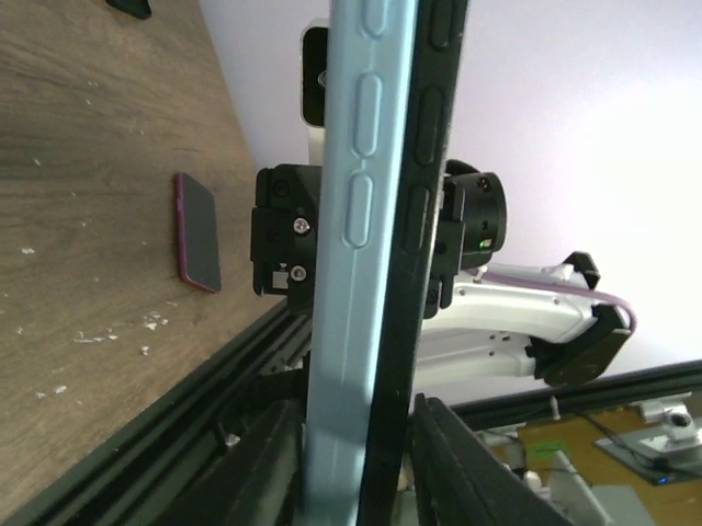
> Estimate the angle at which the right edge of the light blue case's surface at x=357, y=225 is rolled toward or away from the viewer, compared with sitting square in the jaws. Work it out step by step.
Normal (right, down, forward): (0.01, 0.24, -0.97)
Line between the fingertips: (1.00, -0.01, -0.02)
Result: Away by 1°
